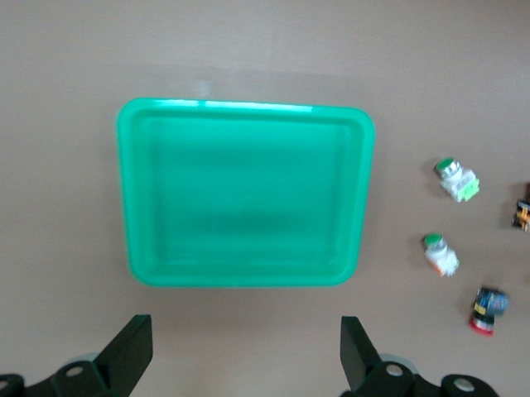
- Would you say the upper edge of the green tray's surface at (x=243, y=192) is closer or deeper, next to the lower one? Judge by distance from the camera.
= closer
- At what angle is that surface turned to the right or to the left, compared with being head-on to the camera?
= 1° to the right
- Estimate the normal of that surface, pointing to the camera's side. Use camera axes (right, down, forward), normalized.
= [0.09, 0.28, -0.96]
